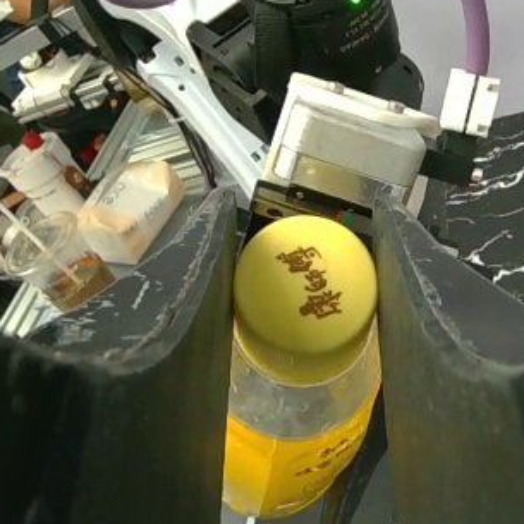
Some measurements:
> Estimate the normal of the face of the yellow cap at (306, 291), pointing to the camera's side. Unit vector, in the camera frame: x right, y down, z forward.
x=0.07, y=-0.31, z=-0.95
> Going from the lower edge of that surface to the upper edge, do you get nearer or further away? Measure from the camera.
Further away.
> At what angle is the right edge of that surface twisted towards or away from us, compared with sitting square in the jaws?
9° away from us.
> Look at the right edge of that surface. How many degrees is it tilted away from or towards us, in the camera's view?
8° away from us.
